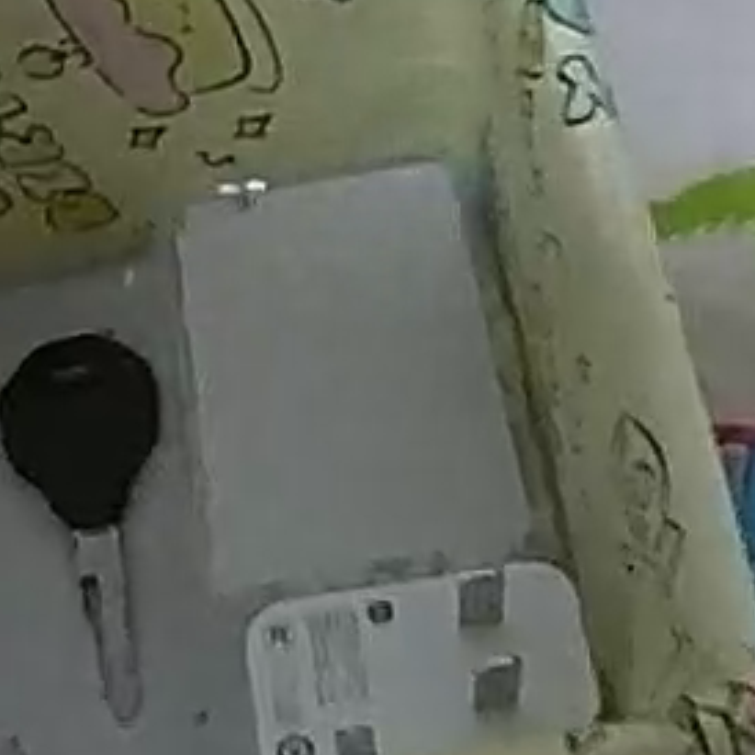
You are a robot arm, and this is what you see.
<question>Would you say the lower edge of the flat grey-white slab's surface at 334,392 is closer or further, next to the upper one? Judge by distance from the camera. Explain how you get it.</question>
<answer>Normal (right, down, forward): x=-0.06, y=-0.49, z=-0.87
Result: Closer</answer>
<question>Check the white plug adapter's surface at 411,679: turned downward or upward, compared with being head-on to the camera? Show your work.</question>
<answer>Normal (right, down, forward): x=-0.09, y=-0.52, z=-0.85
Result: Up</answer>
